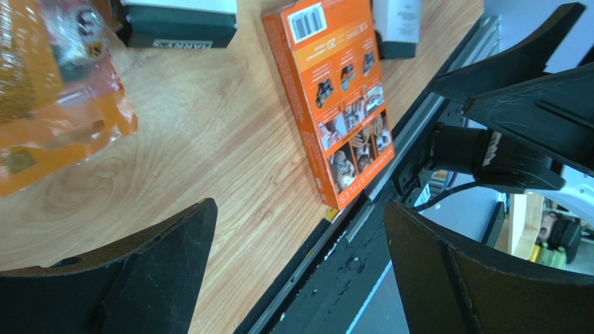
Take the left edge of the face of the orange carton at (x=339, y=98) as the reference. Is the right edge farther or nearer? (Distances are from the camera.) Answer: farther
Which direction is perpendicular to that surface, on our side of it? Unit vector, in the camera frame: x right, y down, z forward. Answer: [0.67, 0.18, -0.72]
